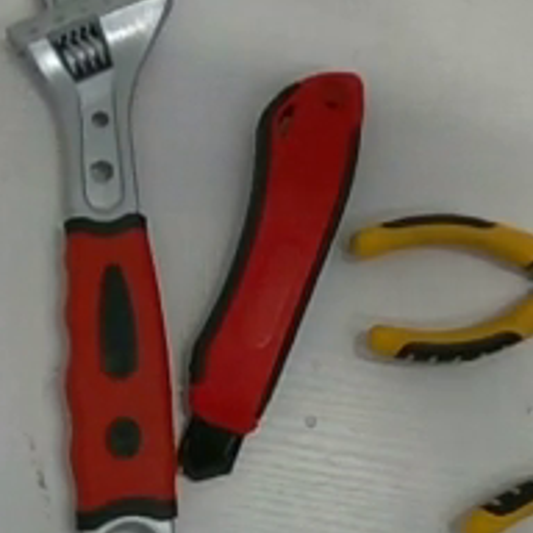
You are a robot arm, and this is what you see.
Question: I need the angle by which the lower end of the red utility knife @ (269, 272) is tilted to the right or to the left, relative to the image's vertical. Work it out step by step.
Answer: Ends: lower (201, 482); upper (335, 69)
Result: 18 deg left.

